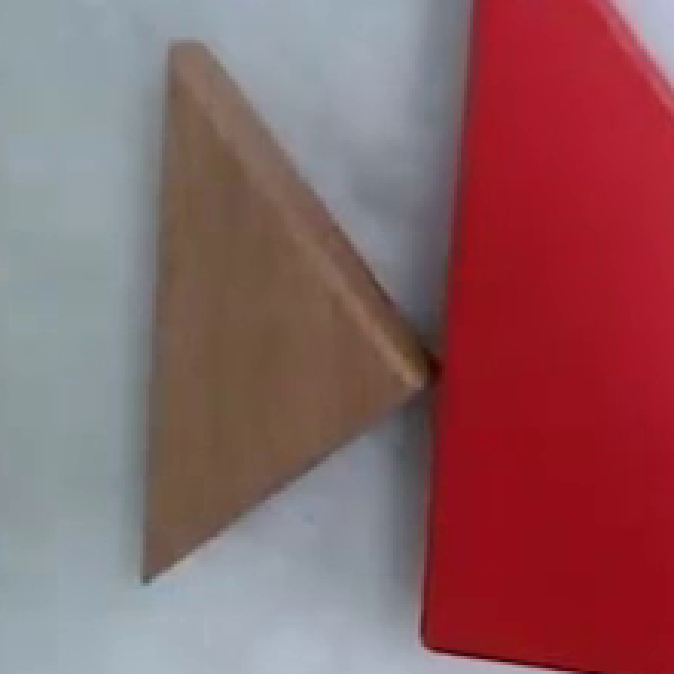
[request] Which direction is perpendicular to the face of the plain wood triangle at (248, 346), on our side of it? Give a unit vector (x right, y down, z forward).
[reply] x=-0.36, y=0.17, z=-0.92
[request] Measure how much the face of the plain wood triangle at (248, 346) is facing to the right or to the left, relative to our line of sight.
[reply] 25° to the left.
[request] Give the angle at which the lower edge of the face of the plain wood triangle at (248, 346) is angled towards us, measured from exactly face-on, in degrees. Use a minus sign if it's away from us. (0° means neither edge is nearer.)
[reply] -11
